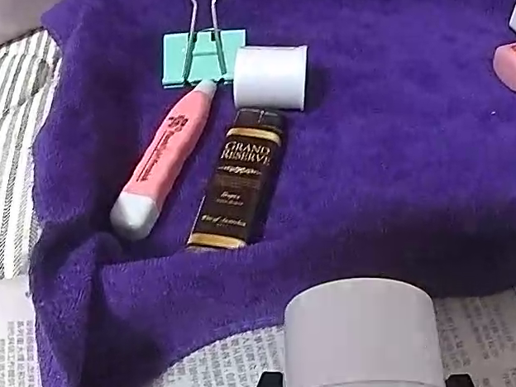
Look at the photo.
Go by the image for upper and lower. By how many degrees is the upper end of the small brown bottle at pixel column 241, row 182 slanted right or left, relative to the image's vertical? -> Right by 19 degrees.
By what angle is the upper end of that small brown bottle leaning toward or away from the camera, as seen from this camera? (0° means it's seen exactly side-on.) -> Away by 41 degrees.
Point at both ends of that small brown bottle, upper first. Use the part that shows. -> column 267, row 108 and column 217, row 257
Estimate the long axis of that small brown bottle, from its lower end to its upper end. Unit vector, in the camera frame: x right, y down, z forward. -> (0.23, -0.74, 0.63)
